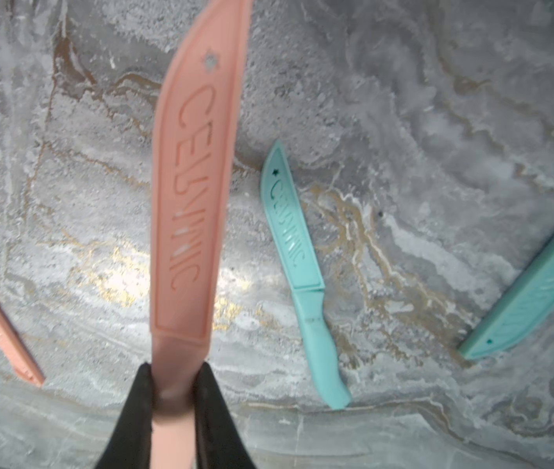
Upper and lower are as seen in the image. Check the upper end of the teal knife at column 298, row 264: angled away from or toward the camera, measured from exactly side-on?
toward
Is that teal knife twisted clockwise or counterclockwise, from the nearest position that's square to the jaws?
counterclockwise
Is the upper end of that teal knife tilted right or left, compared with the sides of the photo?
left
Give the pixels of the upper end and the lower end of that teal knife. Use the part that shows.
column 266, row 145 and column 336, row 409
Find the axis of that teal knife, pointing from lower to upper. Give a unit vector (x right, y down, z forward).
(-0.25, -0.91, -0.32)
